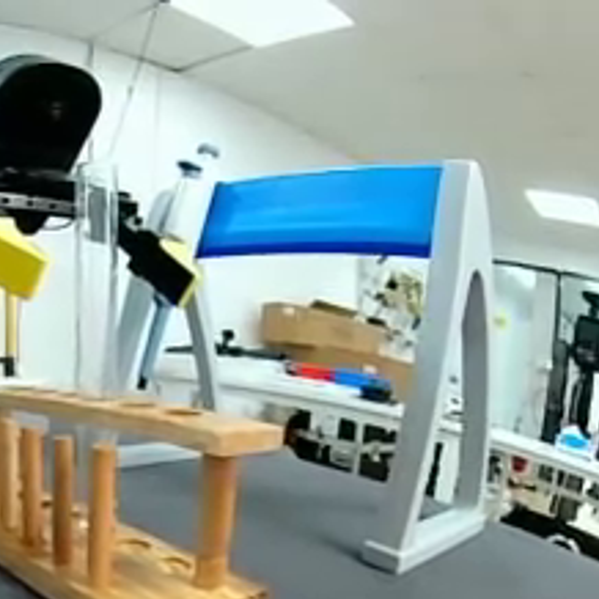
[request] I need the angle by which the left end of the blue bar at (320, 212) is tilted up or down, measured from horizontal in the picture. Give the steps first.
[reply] Ends: left (192, 227); right (449, 212)
Result: 3° down
